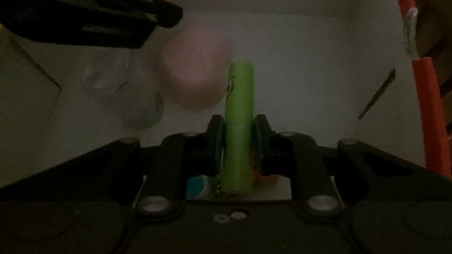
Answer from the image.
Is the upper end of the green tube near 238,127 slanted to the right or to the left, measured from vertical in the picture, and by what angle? 1° to the right
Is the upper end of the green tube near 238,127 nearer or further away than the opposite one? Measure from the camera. further away
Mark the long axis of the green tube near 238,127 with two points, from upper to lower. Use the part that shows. 240,61 and 237,193
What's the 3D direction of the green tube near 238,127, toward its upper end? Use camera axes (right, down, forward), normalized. [0.04, -0.93, 0.37]
